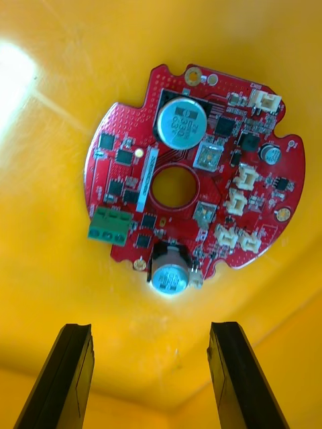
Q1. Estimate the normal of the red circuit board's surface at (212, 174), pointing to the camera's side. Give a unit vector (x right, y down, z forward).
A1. [0.01, 0.44, -0.90]

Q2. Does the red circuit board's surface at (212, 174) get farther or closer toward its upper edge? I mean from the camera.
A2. Closer

